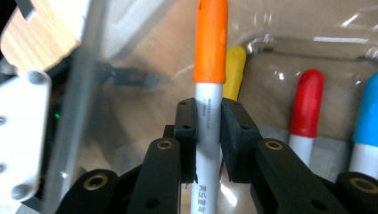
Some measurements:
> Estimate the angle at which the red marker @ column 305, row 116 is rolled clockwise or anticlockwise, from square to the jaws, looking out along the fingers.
clockwise by 8°
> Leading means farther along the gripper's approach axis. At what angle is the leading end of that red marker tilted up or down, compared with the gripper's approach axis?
up by 75°
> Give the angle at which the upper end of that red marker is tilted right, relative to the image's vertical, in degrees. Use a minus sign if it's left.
10
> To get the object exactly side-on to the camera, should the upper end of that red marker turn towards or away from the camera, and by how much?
turn it away from the camera by 1°
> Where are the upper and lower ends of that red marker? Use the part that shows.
column 313, row 69 and column 297, row 163
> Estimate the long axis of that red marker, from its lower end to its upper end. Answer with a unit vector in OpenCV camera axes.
[0.14, -0.99, -0.05]
